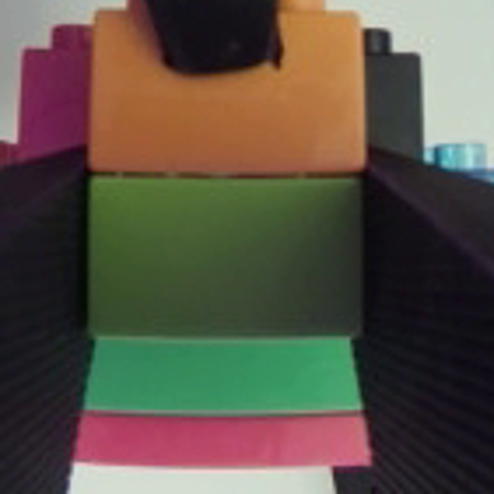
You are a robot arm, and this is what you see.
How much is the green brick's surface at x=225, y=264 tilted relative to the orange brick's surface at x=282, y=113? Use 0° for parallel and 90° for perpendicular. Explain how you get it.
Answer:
Normal (right, down, forward): [0.01, 0.22, -0.98]
Other normal: [0.00, 0.06, -1.00]
Result: 9°
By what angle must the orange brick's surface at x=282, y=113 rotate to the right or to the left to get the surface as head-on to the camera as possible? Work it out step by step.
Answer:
Normal (right, down, forward): [0.00, 0.06, -1.00]
Result: Turn it left by 3°
